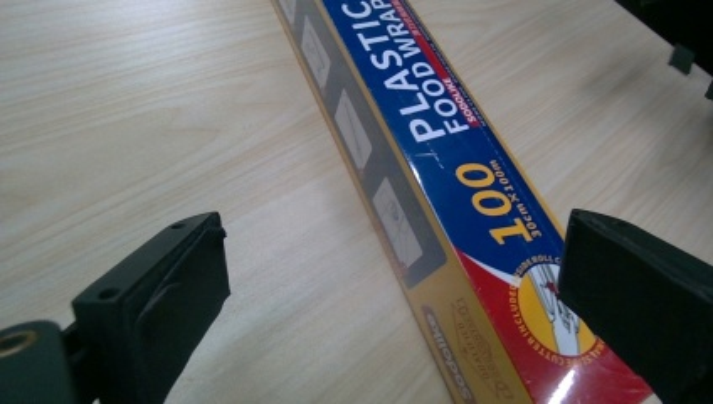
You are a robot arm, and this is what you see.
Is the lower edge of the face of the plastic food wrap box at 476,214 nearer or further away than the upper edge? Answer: nearer
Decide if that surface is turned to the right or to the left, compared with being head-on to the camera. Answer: right
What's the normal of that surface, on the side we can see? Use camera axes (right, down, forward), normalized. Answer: x=0.15, y=-0.45, z=-0.88
